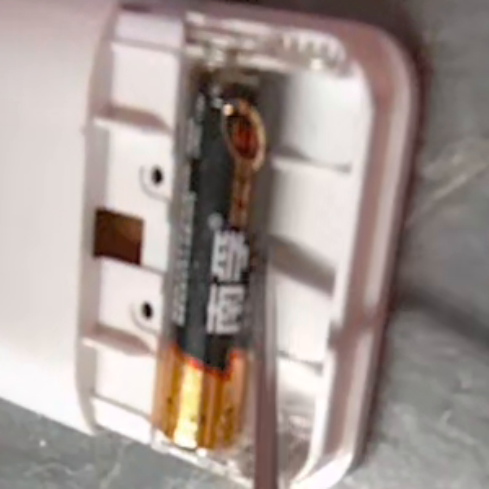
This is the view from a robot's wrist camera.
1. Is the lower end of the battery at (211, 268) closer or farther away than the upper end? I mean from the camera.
Farther away
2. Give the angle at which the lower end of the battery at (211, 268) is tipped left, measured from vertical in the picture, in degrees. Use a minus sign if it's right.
5
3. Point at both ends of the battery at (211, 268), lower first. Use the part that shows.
(194, 451) and (229, 71)
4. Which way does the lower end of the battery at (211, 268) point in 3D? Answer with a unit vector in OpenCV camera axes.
x=-0.11, y=0.98, z=0.16
